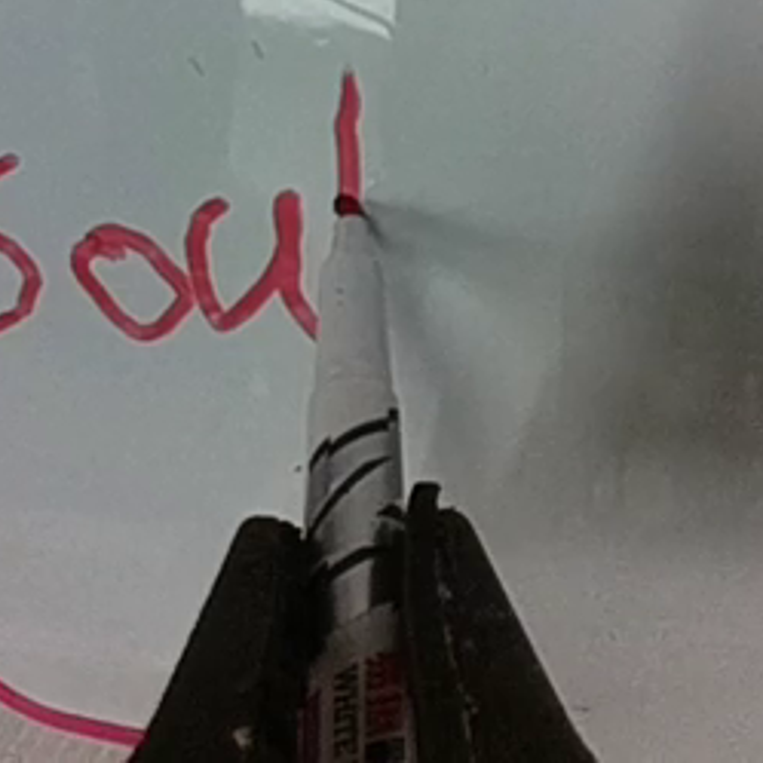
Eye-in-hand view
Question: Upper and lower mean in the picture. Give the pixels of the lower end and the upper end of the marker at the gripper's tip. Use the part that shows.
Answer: (364, 762) and (345, 197)

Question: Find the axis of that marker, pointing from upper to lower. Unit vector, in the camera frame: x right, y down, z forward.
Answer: x=0.04, y=0.61, z=-0.79

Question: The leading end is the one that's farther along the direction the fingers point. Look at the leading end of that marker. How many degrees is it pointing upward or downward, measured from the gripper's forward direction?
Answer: 8° downward.

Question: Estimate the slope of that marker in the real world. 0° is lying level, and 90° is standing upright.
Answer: 31°.

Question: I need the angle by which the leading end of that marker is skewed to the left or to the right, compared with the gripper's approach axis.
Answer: 1° to the left.

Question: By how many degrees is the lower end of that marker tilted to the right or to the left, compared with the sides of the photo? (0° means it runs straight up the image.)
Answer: 2° to the right.

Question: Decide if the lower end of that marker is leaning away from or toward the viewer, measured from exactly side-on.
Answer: Toward the viewer.

